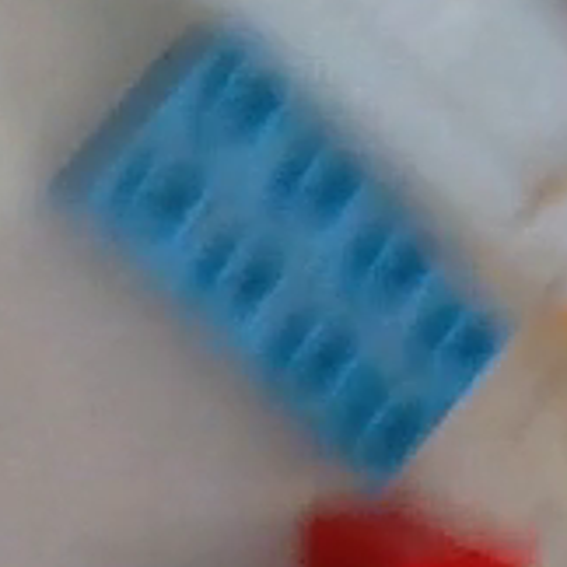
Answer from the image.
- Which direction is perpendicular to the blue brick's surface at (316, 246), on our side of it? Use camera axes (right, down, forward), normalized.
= x=0.39, y=0.12, z=-0.91
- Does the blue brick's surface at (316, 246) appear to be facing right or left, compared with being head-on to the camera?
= right
